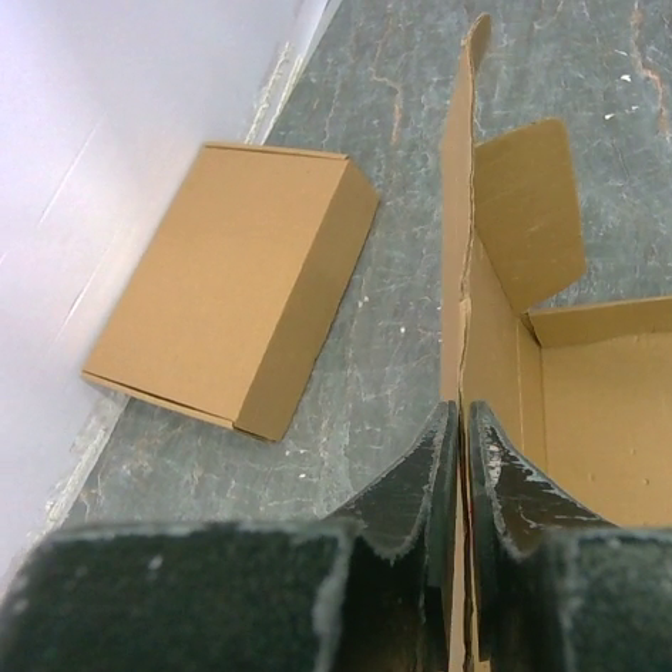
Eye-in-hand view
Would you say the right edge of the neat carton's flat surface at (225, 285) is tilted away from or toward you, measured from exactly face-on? Toward me
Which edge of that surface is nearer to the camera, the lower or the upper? The lower edge
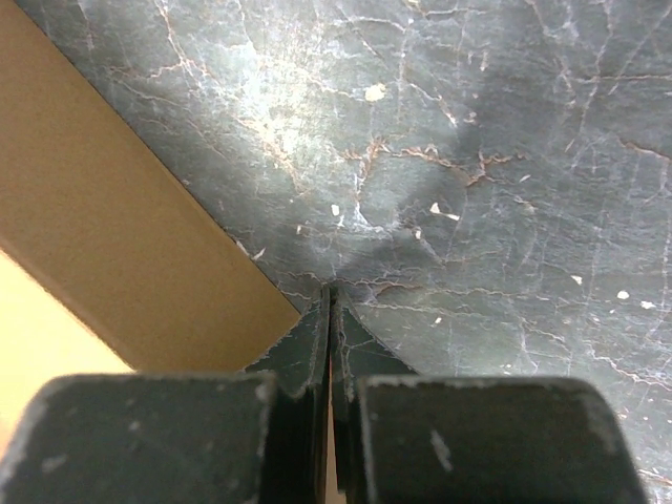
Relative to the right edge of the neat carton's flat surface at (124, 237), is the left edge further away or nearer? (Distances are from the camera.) Nearer
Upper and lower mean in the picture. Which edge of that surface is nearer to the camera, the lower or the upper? The lower edge
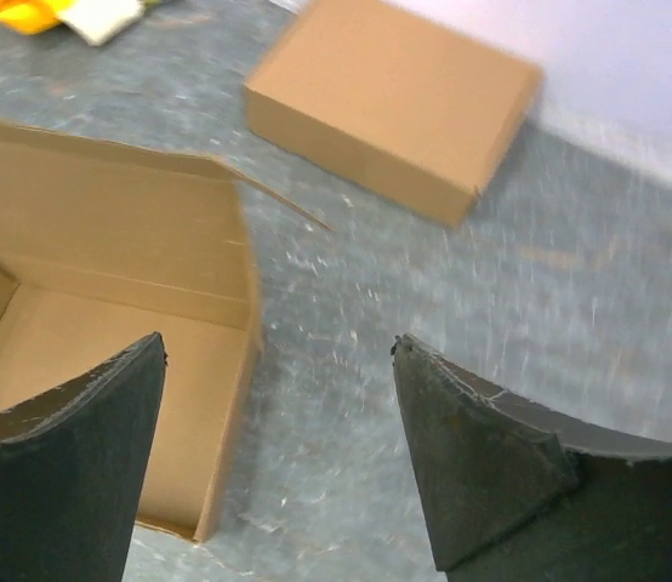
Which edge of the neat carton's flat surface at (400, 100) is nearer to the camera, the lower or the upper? The lower edge
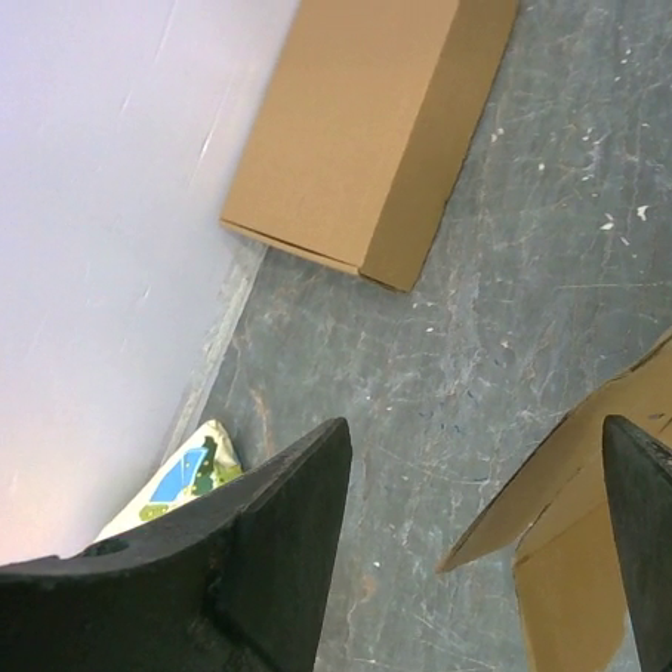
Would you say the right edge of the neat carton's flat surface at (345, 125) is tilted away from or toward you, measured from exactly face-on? Toward me
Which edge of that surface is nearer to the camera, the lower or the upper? The lower edge
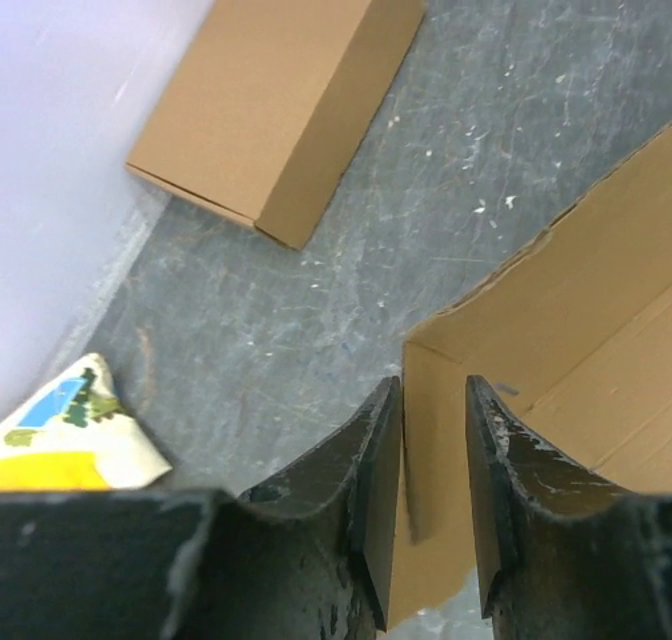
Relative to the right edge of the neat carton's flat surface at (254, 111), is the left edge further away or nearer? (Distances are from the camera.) Further away
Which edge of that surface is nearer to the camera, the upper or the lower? The lower edge
